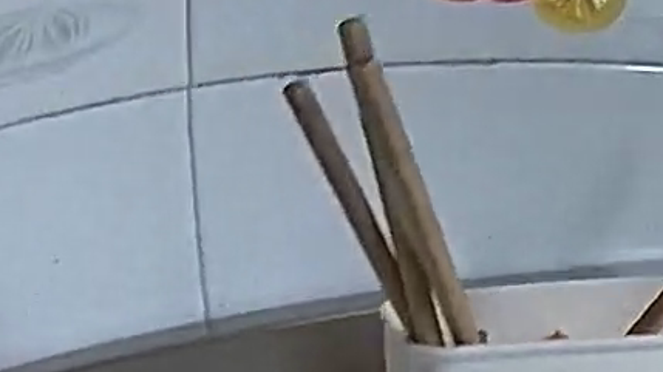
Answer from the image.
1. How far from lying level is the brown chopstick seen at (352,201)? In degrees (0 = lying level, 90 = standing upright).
63 degrees.
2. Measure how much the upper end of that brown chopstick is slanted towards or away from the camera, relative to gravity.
18 degrees towards.
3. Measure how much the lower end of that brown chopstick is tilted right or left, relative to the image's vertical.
26 degrees right.
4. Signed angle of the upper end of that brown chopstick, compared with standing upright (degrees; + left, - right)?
21
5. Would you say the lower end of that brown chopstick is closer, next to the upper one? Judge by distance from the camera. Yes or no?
No.
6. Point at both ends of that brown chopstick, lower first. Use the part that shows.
(412,323) and (293,80)
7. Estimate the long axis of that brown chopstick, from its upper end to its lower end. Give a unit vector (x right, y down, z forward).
(0.41, 0.81, 0.42)
